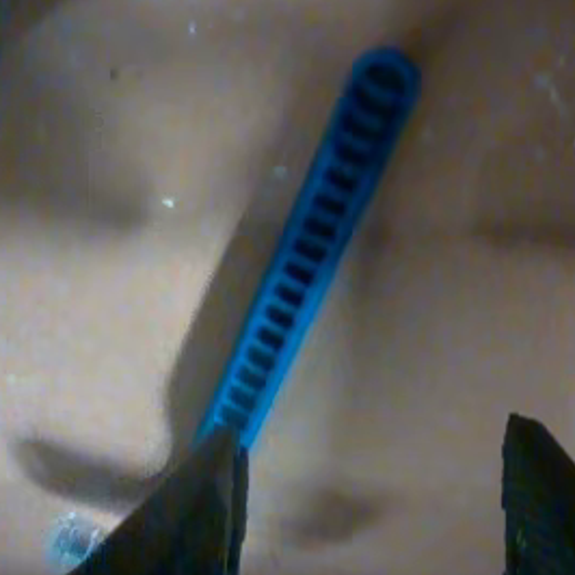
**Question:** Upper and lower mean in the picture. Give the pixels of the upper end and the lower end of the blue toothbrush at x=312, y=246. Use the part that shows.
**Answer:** x=397, y=50 and x=223, y=451

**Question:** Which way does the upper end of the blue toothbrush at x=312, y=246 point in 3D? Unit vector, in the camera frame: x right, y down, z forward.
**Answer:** [0.36, -0.85, -0.38]

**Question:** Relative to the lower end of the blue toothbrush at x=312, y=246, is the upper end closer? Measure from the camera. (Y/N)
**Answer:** Y

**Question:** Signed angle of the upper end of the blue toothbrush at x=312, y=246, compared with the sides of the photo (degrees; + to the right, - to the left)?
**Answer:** 24

